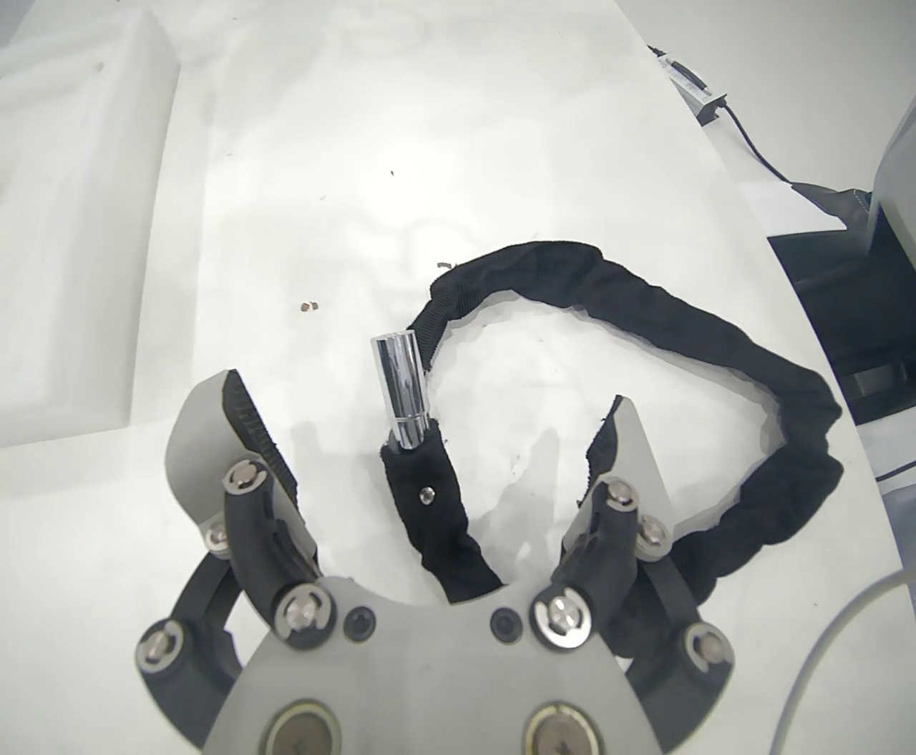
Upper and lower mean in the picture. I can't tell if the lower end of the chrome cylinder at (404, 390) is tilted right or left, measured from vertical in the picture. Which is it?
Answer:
right
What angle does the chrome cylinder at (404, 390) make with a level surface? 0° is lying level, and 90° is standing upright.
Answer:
24°
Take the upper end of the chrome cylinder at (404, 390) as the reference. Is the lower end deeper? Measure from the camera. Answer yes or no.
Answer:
yes
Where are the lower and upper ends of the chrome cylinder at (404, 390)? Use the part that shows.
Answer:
(414, 448) and (393, 333)
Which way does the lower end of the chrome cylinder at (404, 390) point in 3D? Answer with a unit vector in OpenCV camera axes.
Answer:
[0.15, 0.98, 0.13]
